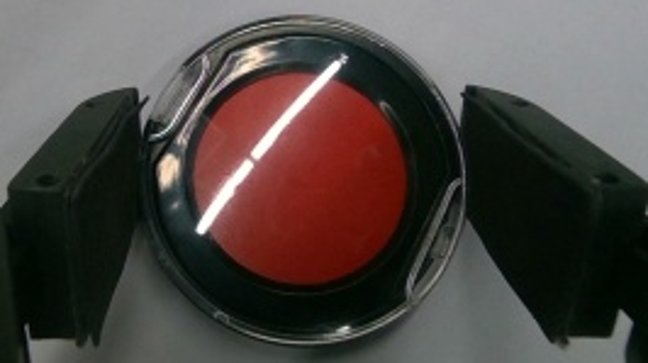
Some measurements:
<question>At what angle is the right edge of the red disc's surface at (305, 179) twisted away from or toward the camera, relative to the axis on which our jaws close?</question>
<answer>1° away</answer>
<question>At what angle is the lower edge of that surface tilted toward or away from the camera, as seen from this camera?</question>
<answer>11° toward</answer>
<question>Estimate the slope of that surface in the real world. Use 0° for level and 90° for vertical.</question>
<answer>1°</answer>
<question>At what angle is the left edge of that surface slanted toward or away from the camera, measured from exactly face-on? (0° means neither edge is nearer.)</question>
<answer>7° toward</answer>
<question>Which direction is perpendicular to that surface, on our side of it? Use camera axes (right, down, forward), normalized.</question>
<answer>[0.15, -0.18, -0.97]</answer>
